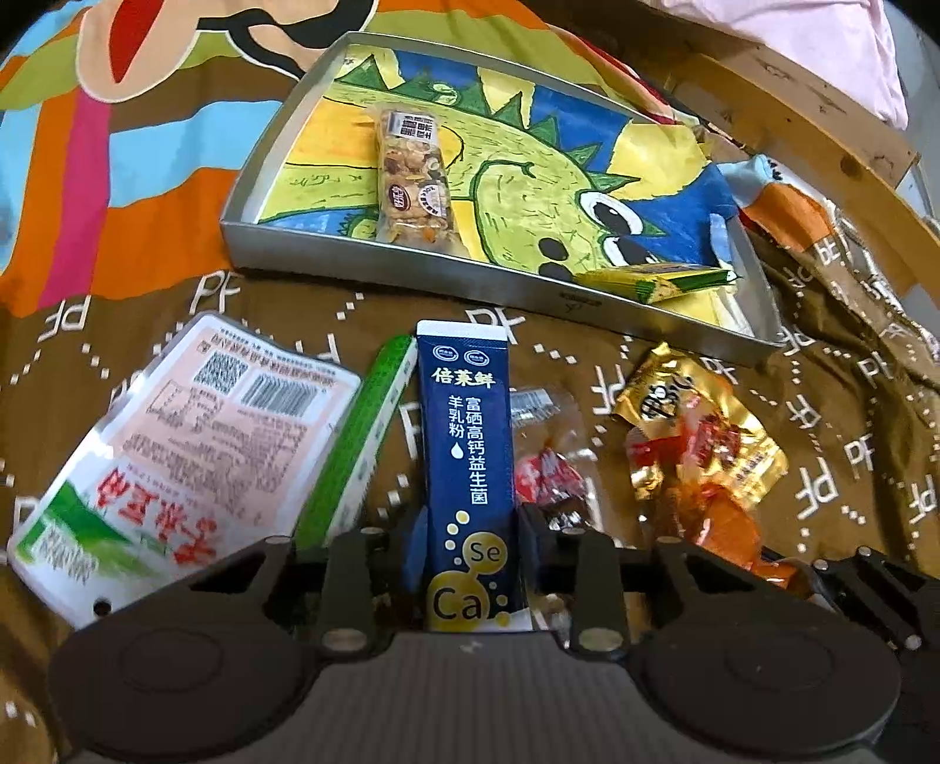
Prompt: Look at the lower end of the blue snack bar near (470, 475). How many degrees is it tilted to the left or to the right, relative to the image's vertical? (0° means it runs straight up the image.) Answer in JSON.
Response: {"direction": "right", "degrees": 3}

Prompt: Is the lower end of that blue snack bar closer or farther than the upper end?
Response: closer

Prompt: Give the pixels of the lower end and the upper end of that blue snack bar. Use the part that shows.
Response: (478, 630) and (463, 319)

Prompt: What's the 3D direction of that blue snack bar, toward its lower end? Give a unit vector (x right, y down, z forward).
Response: x=0.04, y=0.84, z=-0.54

